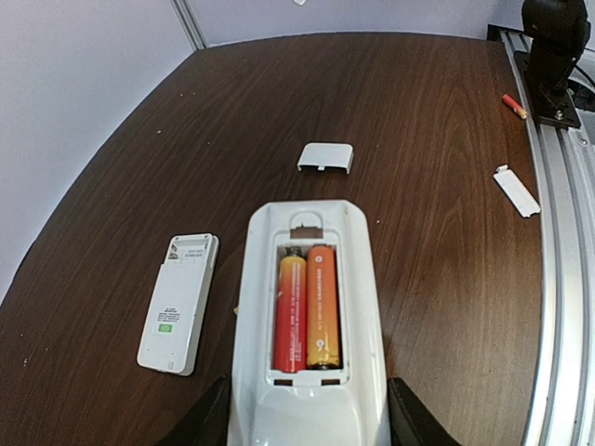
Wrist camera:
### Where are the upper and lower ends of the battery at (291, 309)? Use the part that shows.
(293, 247) and (289, 372)

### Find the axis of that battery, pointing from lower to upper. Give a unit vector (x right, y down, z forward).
[0.02, -0.76, 0.65]

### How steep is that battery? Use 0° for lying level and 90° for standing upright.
5°

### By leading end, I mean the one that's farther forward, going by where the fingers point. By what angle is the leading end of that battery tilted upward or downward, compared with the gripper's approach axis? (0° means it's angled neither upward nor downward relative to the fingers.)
Up by 27°

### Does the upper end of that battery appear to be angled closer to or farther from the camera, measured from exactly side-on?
Farther

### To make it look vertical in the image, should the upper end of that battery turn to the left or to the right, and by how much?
Turn it left by 2°

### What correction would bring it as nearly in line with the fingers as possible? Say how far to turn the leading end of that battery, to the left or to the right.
0°

